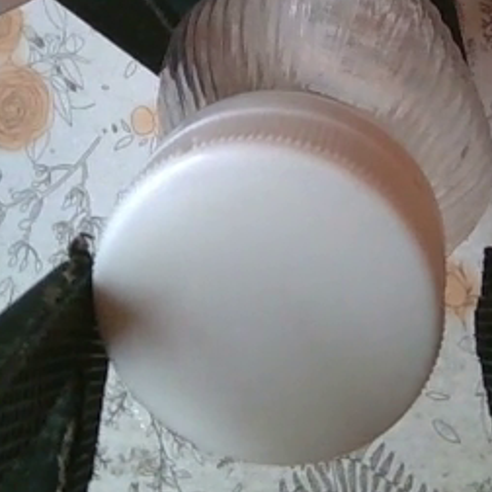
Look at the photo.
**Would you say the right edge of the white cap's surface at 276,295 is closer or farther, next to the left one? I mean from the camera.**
closer

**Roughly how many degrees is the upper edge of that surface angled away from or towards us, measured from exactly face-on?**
towards us by 29°

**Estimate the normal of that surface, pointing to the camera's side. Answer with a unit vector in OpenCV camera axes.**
(-0.18, 0.42, -0.89)

